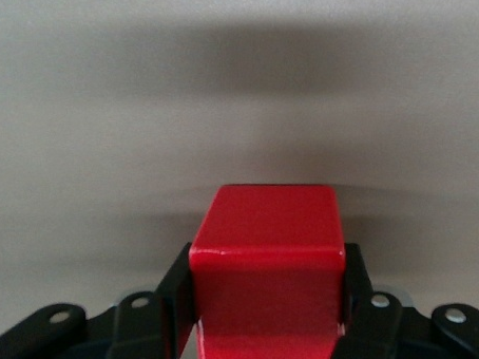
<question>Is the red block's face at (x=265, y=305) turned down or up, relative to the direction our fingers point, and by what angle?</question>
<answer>9 degrees down</answer>
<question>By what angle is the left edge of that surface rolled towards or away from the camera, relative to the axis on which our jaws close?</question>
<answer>0 degrees</answer>
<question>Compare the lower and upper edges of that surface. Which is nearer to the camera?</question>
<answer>the upper edge</answer>
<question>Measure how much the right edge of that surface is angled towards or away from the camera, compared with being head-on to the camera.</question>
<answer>5 degrees towards the camera</answer>
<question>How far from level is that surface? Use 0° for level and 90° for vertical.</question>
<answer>1 degree</answer>
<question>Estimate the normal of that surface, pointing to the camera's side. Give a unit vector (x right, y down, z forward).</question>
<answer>[-0.13, 0.40, -0.91]</answer>
